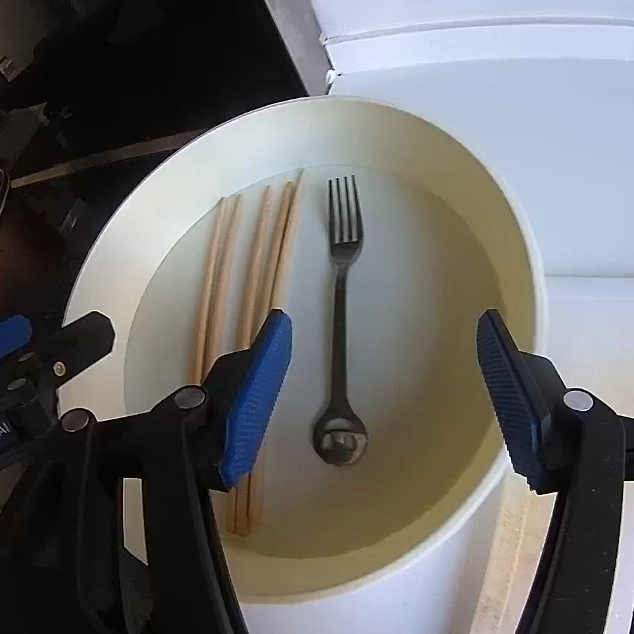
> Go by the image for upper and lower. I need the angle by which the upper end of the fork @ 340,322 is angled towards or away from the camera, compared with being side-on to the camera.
away from the camera by 23°
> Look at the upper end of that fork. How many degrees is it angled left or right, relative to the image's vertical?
right by 2°
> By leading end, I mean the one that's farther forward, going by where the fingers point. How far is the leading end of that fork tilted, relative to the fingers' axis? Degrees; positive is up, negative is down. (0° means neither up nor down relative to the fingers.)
41
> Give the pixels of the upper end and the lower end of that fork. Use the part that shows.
347,177 and 337,466
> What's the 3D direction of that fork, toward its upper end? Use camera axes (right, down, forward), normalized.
(0.06, -0.93, 0.35)
